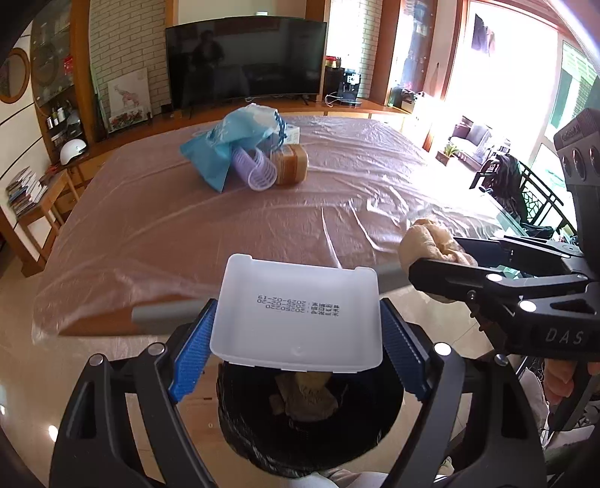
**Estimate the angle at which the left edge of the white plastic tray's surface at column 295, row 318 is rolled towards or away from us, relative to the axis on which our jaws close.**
4° towards.

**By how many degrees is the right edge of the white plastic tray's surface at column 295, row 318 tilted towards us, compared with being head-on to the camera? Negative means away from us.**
-4

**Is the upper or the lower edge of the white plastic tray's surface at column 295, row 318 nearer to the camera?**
Lower.

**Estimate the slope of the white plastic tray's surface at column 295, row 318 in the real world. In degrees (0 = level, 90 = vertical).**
8°.

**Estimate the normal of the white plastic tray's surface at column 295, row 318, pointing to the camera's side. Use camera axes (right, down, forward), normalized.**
x=0.09, y=-0.57, z=-0.82

